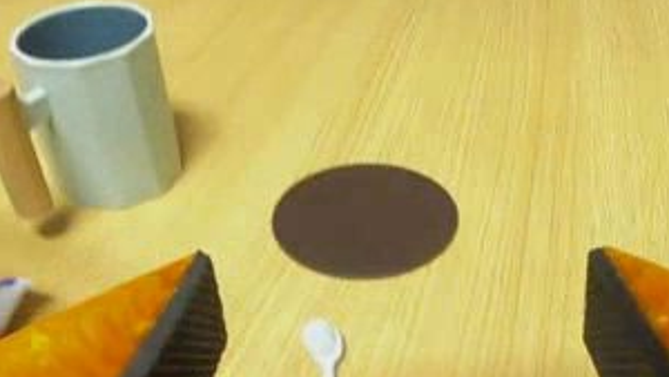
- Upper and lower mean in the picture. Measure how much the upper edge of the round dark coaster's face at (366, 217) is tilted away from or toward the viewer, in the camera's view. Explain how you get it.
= Normal (right, down, forward): (-0.08, -0.72, -0.69)
Result: 44 degrees away from the viewer.
